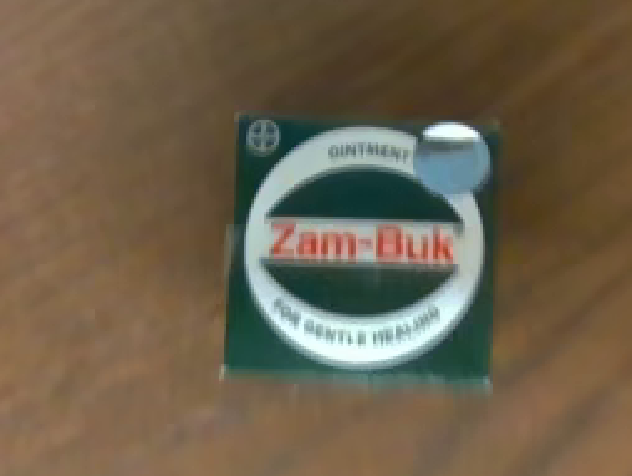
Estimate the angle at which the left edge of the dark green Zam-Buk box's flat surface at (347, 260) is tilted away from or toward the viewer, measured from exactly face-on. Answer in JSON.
{"direction": "away", "degrees": 7}

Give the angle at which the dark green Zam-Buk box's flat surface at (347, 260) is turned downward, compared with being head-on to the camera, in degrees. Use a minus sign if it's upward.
-12

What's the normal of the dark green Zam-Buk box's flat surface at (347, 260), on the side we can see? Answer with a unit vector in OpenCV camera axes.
(-0.15, -0.23, -0.96)

